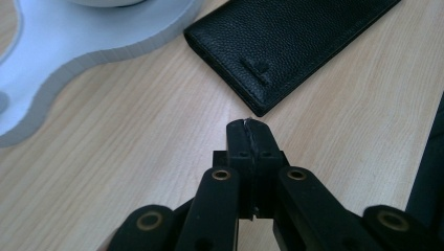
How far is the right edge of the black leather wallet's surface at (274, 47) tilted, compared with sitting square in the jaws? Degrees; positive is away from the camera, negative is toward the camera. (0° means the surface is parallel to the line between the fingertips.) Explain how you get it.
Normal (right, down, forward): (0.01, -0.32, -0.95)
Line between the fingertips: (1.00, 0.00, 0.00)
Result: 1
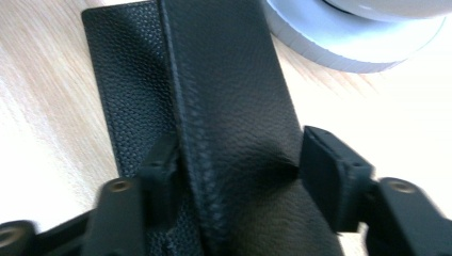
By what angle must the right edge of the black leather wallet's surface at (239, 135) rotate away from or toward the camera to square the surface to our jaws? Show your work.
Normal (right, down, forward): (0.56, -0.32, -0.77)
Line between the fingertips: (1.00, 0.01, 0.01)
Result: turn it 33° toward the camera
